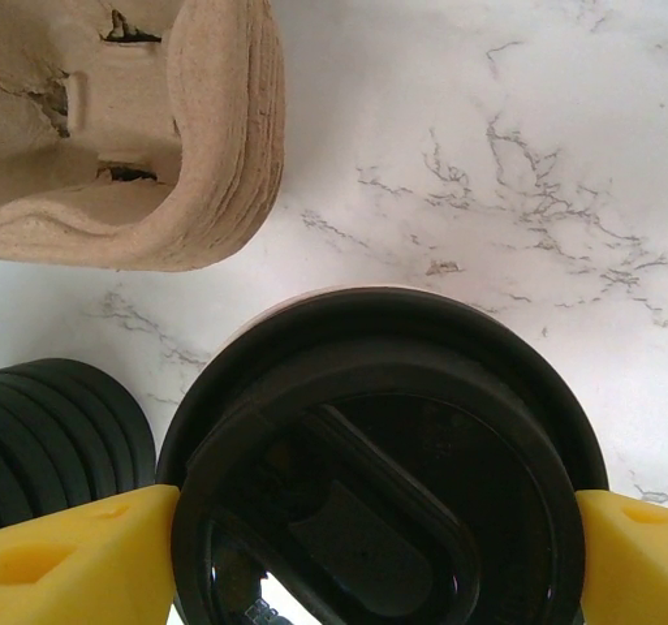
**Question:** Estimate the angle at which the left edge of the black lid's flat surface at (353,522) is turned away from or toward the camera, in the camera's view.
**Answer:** Away by 3 deg.

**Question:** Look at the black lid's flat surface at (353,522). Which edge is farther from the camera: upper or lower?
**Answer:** Lower.

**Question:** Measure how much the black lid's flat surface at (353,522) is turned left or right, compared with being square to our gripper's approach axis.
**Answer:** 0 deg.

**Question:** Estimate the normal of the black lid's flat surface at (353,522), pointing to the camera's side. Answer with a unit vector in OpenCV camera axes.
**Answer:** [-0.08, 0.10, -0.99]

